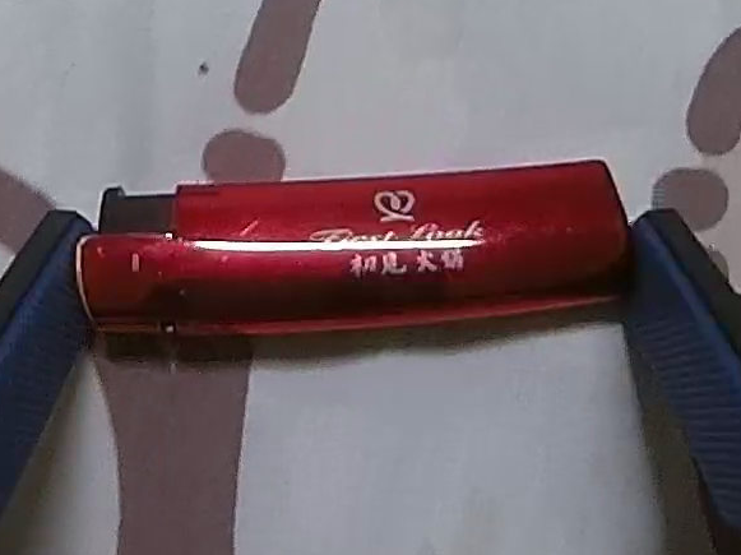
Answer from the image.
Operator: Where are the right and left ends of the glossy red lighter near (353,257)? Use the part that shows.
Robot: (628,228) and (78,265)
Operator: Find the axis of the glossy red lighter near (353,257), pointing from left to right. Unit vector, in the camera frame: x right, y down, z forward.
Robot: x=0.99, y=-0.07, z=0.09
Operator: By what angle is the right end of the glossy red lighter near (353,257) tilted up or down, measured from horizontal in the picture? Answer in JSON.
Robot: {"direction": "up", "degrees": 4}
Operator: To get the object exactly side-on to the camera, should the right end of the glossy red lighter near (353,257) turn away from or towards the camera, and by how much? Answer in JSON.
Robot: {"turn": "towards", "degrees": 5}
